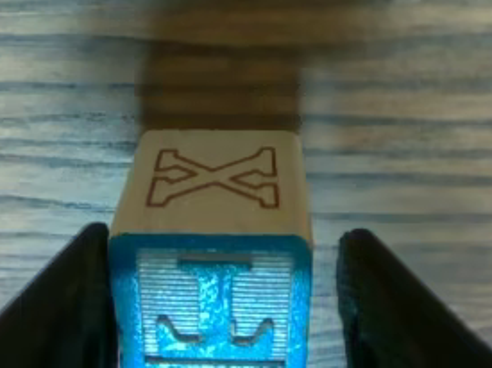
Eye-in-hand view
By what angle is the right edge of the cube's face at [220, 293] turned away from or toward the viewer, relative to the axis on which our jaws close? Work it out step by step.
Normal (right, down, forward): (0.00, 0.42, -0.91)
Line between the fingertips: (1.00, 0.01, 0.00)
Result: 0 degrees
